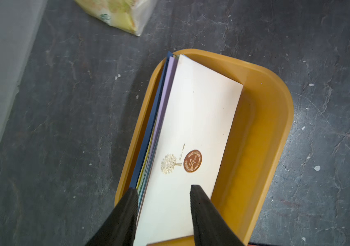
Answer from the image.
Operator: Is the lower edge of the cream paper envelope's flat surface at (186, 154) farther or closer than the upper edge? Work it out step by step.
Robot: Normal (right, down, forward): (0.46, 0.19, -0.86)
Result: farther
